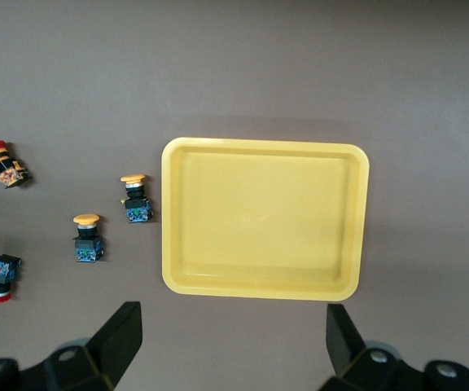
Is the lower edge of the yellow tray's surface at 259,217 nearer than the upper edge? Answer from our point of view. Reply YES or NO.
NO
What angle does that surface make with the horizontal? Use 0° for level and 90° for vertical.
0 degrees
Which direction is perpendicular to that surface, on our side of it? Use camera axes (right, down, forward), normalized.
[-0.10, 0.14, -0.99]
